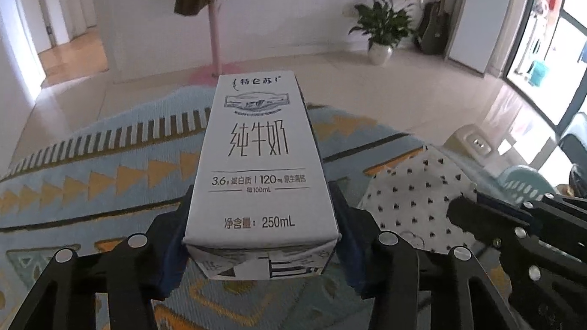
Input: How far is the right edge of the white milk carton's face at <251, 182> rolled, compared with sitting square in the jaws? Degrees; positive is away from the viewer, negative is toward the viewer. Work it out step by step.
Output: Normal (right, down, forward): [0.05, -0.71, -0.70]
Line between the fingertips: [0.99, 0.00, 0.12]
Result: -2
